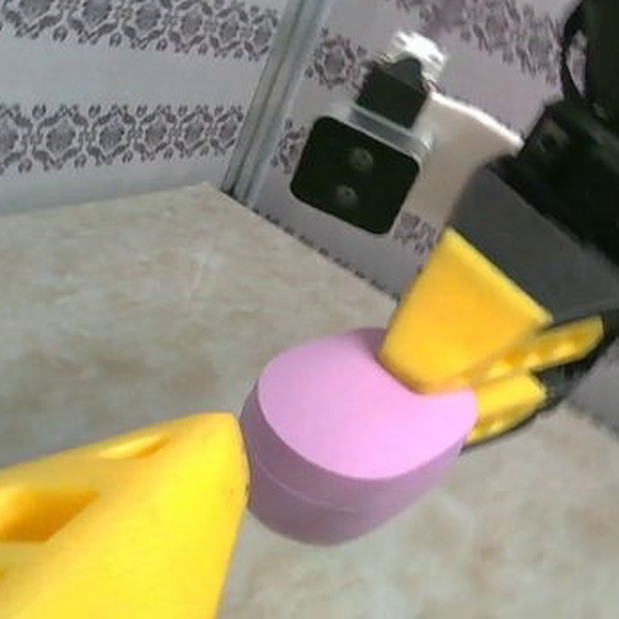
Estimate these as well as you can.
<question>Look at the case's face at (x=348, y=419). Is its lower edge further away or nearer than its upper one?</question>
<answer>nearer</answer>
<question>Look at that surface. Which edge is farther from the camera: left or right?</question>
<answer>the right edge</answer>
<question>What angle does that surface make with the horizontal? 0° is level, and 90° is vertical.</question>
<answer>7°</answer>
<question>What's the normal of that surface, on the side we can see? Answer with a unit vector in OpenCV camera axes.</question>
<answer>(0.34, -0.74, -0.58)</answer>
